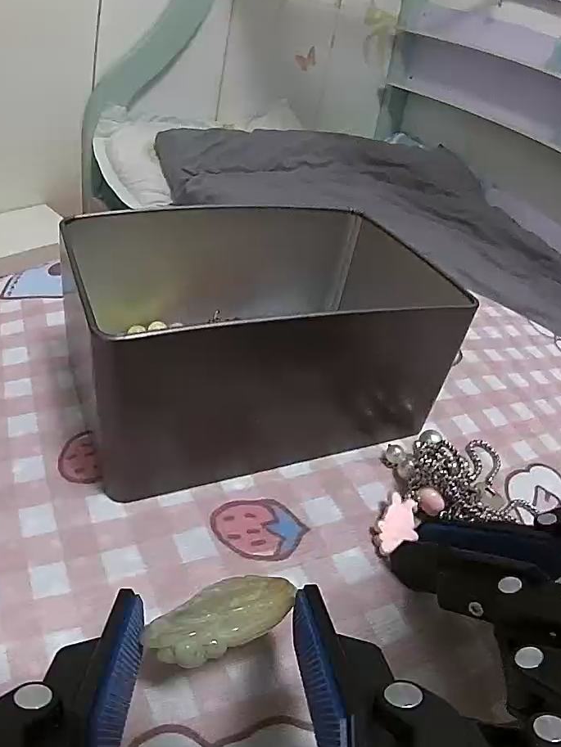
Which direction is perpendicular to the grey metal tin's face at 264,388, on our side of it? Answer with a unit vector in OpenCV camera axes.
(0.43, 0.60, -0.67)

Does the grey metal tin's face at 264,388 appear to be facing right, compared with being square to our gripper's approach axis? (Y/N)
Y

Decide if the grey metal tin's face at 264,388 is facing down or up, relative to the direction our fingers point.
down

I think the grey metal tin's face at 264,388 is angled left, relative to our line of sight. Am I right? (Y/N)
N

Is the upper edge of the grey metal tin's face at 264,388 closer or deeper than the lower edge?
closer

